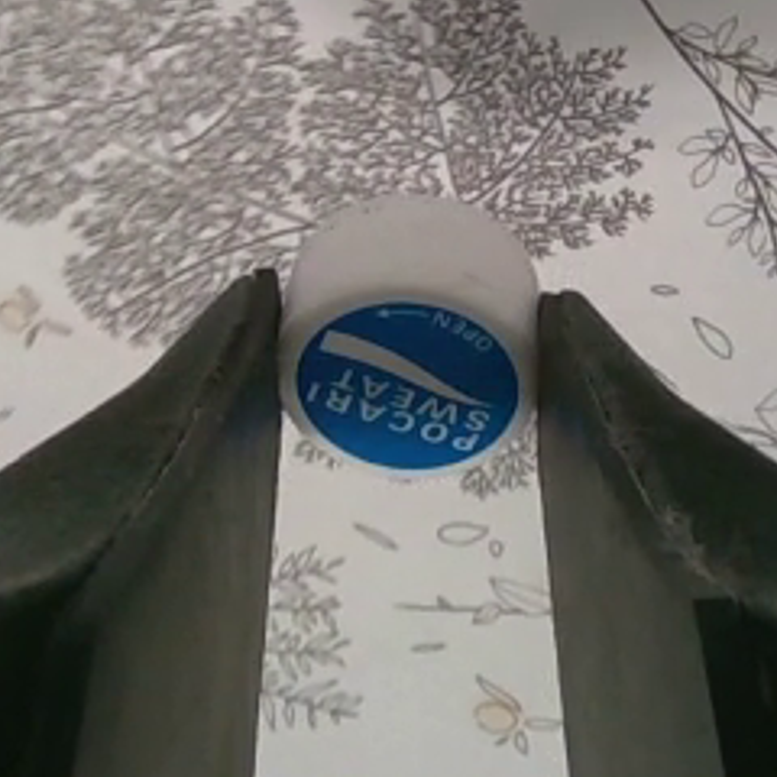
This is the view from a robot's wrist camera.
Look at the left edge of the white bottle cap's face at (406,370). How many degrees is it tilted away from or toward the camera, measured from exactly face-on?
Away by 2°
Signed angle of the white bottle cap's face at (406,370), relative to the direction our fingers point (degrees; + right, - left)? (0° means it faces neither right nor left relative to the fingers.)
-1
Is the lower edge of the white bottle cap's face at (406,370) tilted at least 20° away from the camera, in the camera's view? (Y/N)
Y
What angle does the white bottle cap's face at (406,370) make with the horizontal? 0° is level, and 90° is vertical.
9°
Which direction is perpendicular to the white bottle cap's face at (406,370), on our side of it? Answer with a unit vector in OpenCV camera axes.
[-0.04, 0.66, -0.75]
